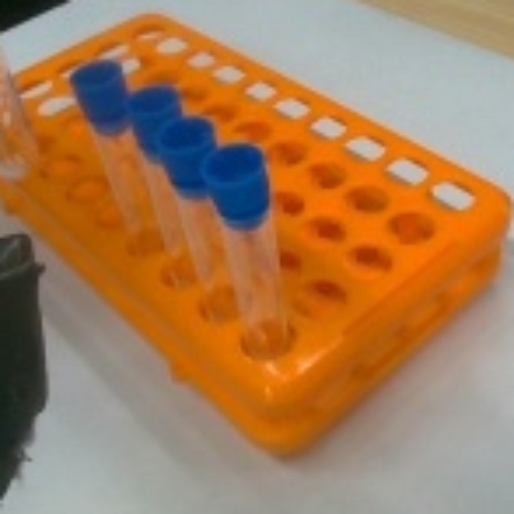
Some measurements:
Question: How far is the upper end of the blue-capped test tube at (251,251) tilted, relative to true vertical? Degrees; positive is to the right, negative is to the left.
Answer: 2

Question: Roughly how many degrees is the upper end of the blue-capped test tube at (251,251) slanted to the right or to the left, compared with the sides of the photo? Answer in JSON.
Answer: {"direction": "left", "degrees": 10}

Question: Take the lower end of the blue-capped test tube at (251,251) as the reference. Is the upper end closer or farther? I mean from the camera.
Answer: closer

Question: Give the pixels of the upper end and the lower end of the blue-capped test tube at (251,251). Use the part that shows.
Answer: (233,144) and (270,359)

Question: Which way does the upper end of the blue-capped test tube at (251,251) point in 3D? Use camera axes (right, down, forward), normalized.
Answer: (-0.11, -0.65, -0.75)

